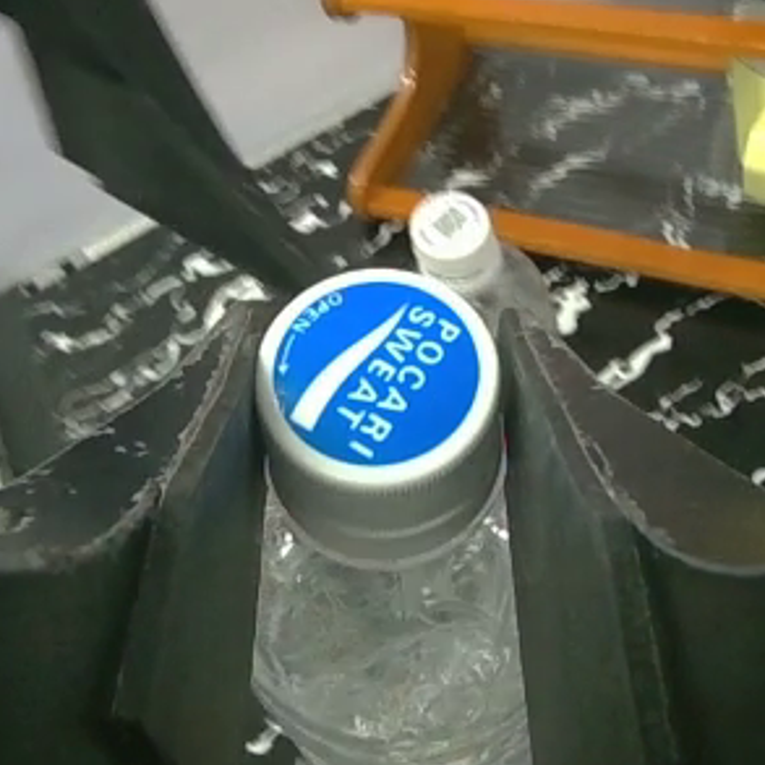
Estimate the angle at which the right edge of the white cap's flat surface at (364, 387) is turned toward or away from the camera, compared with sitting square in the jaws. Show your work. Normal (right, down, forward): [-0.06, -0.40, -0.92]
Line between the fingertips: [1.00, -0.01, -0.02]
Result: 2 degrees toward
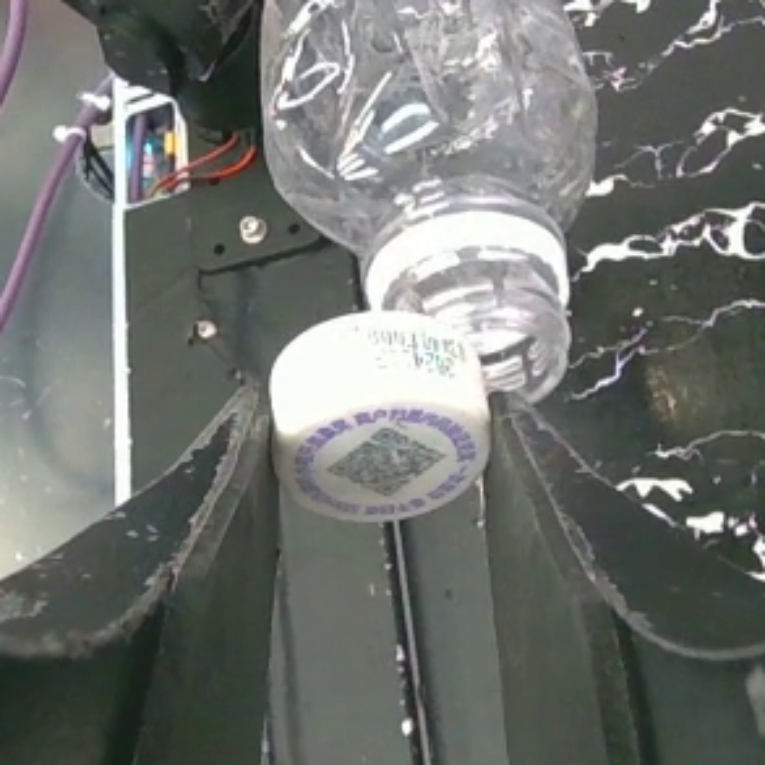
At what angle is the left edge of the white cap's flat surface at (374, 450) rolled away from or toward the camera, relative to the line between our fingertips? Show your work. Normal (right, down, forward): [0.13, 0.80, -0.58]
Line between the fingertips: [1.00, -0.01, -0.02]
Result: 8 degrees toward
